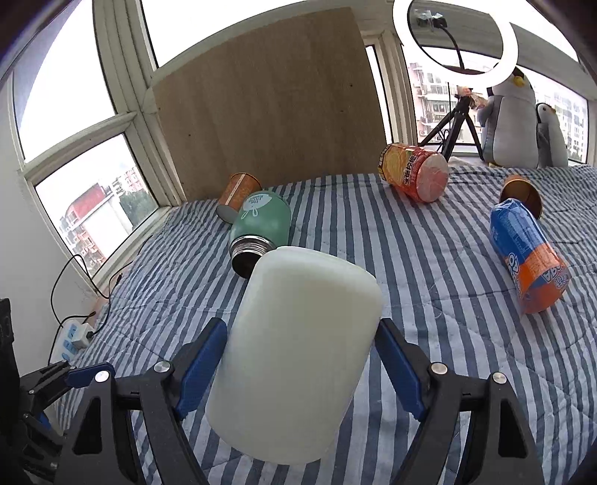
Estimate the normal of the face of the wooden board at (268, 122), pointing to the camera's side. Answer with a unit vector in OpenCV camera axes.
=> (-0.23, 0.51, -0.83)
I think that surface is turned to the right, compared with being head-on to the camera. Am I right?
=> No
